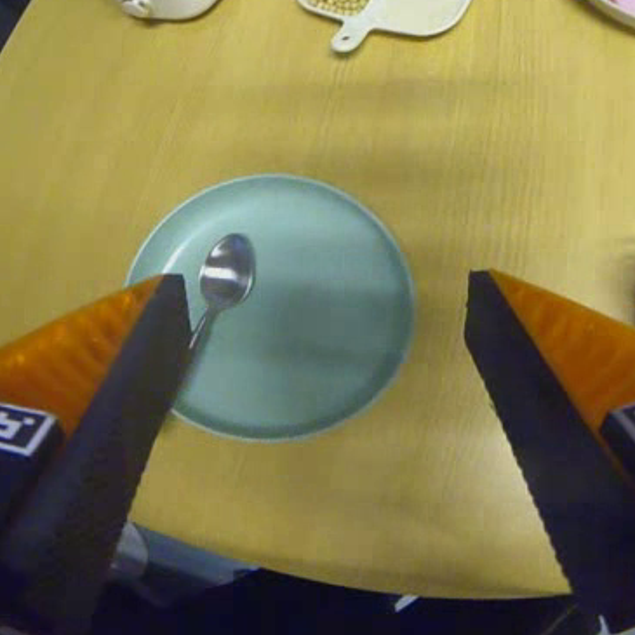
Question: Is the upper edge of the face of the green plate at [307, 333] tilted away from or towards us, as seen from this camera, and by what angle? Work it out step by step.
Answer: Normal (right, down, forward): [-0.34, -0.11, -0.93]
Result: Away by 5 deg.

